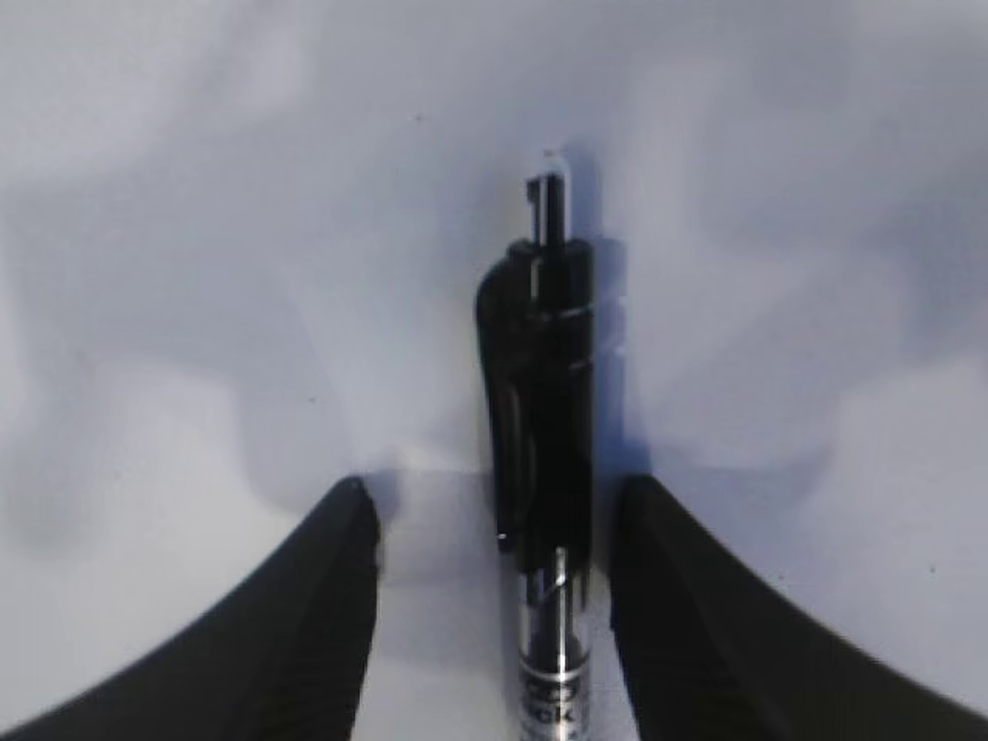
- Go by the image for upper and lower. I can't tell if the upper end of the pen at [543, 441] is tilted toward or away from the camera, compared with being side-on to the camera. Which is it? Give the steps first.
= Ends: upper [532, 172]; lower [555, 740]
Axis, lower to upper (right, down, forward): [-0.06, -0.94, -0.35]
Result: Toward the camera.
